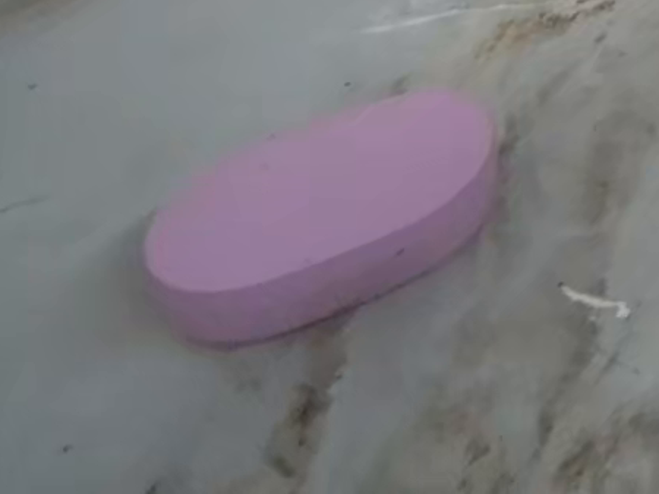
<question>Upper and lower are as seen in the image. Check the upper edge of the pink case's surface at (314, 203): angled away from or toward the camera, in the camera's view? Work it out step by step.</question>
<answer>Normal (right, down, forward): [-0.22, -0.61, -0.77]
Result: Away from the camera</answer>
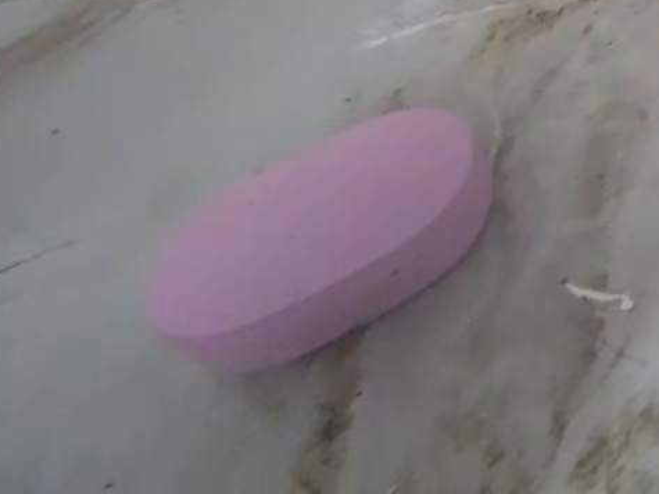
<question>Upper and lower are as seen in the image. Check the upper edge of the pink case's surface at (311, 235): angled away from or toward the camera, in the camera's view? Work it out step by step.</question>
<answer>Normal (right, down, forward): [-0.38, -0.52, -0.76]
Result: Away from the camera</answer>
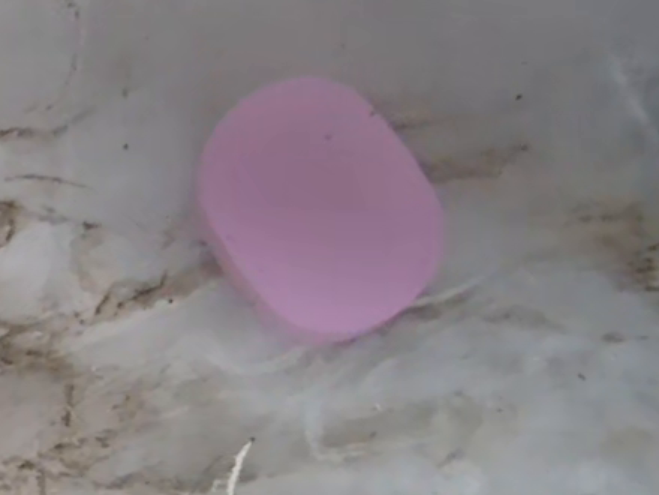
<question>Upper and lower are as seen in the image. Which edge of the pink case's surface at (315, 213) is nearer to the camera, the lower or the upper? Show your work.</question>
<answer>Normal (right, down, forward): [0.17, -0.22, -0.96]
Result: The lower edge</answer>
